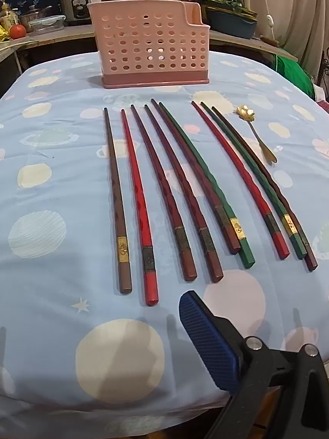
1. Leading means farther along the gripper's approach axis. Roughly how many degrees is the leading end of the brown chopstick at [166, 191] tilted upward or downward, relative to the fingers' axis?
upward by 38°
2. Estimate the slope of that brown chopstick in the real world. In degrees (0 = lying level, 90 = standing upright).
1°
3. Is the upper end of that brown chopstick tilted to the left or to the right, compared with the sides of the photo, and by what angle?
to the left by 19°
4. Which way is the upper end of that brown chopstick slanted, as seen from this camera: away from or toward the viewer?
away from the viewer
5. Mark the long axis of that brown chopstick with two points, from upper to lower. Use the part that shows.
[131, 105] and [192, 280]
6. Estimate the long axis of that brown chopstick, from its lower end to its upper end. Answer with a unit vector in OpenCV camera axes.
[-0.22, -0.79, 0.58]
